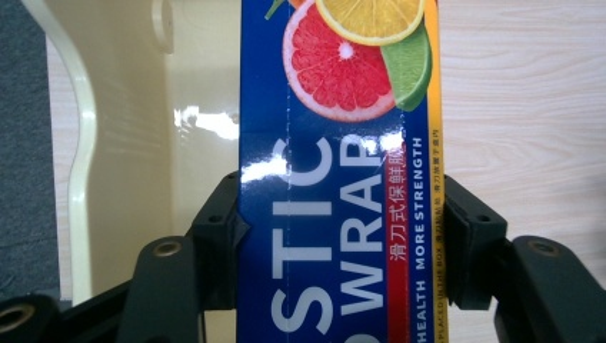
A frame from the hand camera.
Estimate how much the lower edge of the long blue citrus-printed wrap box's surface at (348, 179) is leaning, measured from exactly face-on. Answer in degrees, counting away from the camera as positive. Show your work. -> Normal (right, down, forward): (0.01, -0.10, -0.99)
Result: -4
